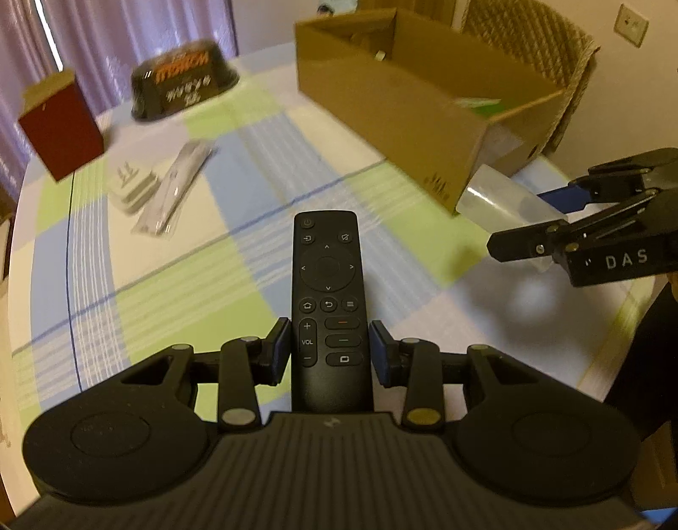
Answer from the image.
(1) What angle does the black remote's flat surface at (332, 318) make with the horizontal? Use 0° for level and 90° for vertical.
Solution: 1 degree
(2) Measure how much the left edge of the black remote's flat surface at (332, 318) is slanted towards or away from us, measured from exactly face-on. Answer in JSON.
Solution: {"direction": "none", "degrees": 0}
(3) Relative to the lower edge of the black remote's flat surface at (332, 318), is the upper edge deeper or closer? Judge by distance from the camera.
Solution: Deeper
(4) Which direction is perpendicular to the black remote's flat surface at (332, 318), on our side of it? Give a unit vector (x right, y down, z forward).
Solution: x=0.02, y=-0.50, z=-0.87
